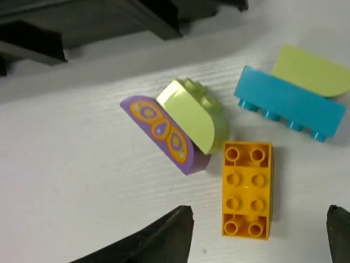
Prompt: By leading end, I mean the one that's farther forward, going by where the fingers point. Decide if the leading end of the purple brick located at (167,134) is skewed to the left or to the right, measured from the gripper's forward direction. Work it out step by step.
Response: Ends: upper (130,94); lower (200,172)
Axis, lower to upper (right, down, forward): x=-0.65, y=-0.73, z=0.21
Fingers: x=0.18, y=-0.68, z=0.71
Result: left

